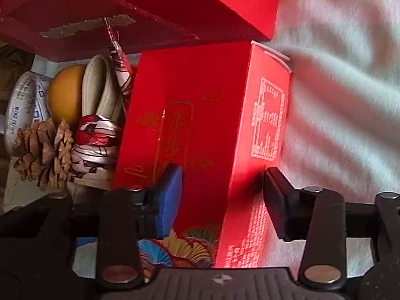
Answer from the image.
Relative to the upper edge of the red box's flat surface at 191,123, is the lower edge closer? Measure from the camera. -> Yep.
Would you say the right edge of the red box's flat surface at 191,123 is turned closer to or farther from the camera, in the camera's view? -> Closer.
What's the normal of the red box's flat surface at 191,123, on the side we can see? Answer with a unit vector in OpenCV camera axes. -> x=-0.61, y=-0.09, z=-0.79
